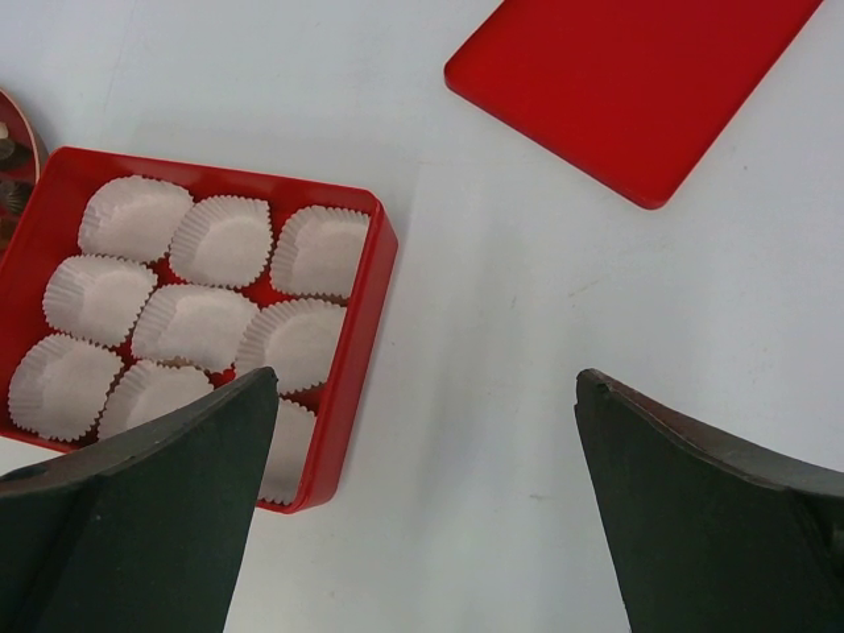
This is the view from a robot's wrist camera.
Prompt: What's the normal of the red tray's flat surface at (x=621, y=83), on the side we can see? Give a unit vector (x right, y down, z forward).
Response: [-0.13, -0.27, -0.95]

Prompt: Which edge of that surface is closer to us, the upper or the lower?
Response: the lower edge

